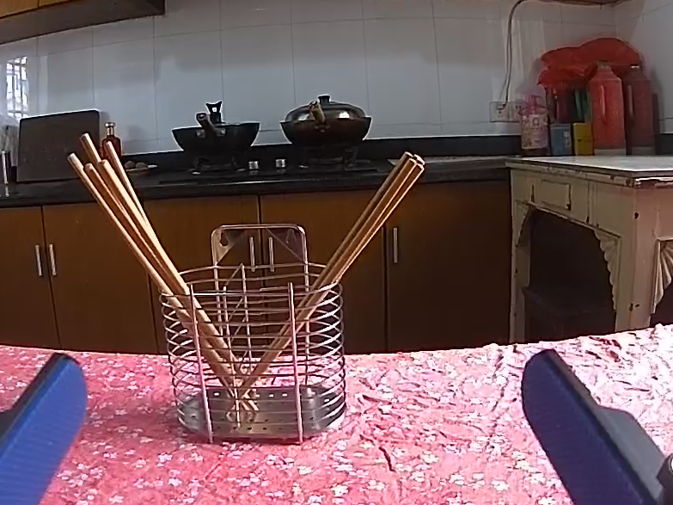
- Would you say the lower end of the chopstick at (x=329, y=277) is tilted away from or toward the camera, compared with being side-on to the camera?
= Away from the camera.
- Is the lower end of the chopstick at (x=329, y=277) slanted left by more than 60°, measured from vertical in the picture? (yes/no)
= No.
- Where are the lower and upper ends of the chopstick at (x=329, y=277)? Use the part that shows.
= (x=239, y=396) and (x=418, y=156)
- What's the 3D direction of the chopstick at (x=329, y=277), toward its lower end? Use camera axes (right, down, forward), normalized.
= [-0.58, 0.79, 0.21]
